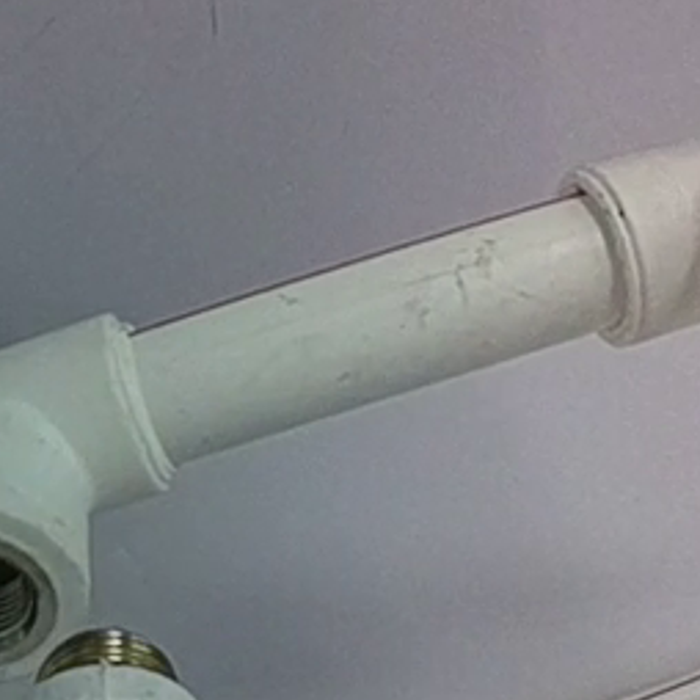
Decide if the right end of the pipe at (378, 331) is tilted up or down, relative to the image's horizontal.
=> up
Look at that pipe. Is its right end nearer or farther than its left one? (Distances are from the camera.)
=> farther
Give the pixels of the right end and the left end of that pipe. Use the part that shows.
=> (609, 256) and (148, 408)
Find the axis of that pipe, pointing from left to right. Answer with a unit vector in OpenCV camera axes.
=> [0.94, -0.31, 0.14]
